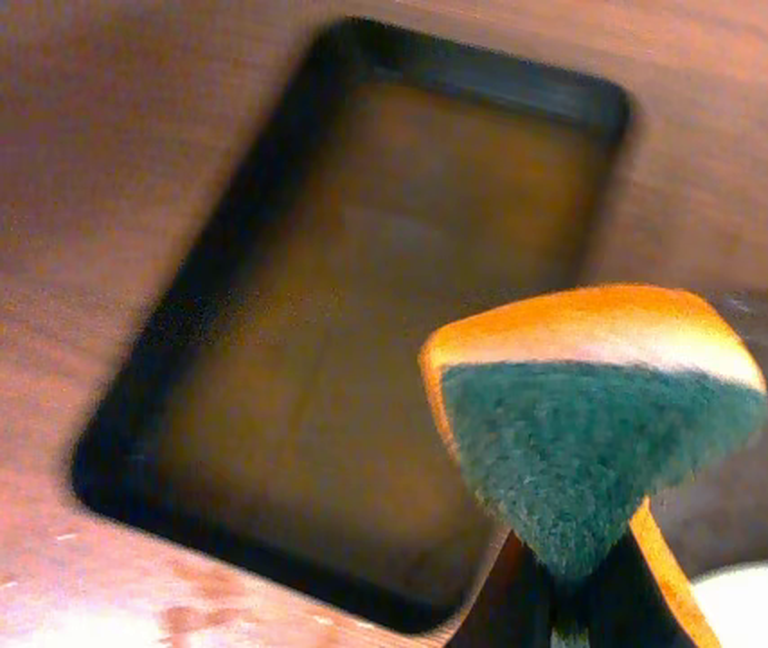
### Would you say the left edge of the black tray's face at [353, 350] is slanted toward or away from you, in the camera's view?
Away

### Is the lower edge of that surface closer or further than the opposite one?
Closer

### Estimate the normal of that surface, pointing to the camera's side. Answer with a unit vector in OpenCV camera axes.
[-0.31, -0.31, -0.90]

